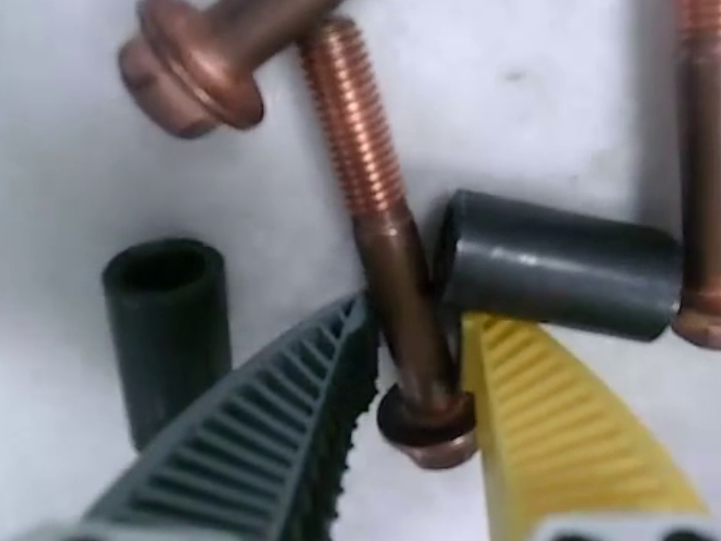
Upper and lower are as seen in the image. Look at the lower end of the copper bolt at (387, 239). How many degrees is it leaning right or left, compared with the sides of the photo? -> Right by 15°.
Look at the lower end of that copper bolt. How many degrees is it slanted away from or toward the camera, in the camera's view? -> Away by 29°.
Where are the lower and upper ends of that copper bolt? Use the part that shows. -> (448, 467) and (327, 18)
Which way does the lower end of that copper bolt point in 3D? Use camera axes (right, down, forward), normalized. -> x=0.25, y=0.85, z=0.47
